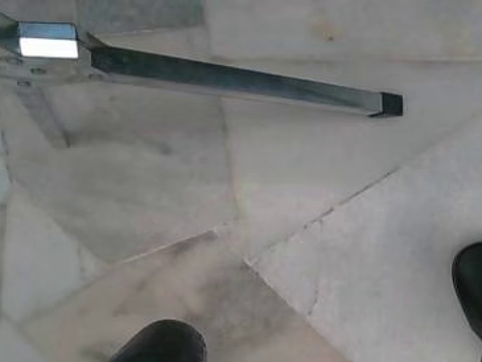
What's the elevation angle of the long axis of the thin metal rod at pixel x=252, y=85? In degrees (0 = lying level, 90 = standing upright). 55 degrees
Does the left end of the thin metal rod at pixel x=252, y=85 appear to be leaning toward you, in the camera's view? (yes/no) yes
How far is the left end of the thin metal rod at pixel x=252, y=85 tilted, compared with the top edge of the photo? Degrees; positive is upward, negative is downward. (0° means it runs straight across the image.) 9
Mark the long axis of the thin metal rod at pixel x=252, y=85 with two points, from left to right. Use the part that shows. x=90, y=61 and x=401, y=108
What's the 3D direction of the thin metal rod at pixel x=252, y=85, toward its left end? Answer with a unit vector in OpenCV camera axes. [-0.78, 0.01, -0.62]
